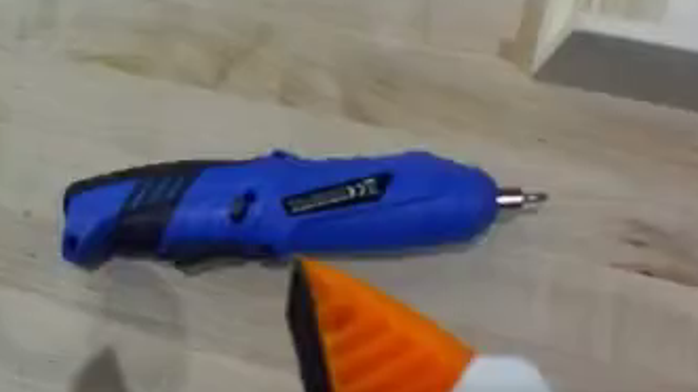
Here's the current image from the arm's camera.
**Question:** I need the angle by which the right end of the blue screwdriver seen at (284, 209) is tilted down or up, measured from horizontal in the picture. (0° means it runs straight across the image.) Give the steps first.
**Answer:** Ends: right (545, 201); left (60, 216)
Result: 2° up

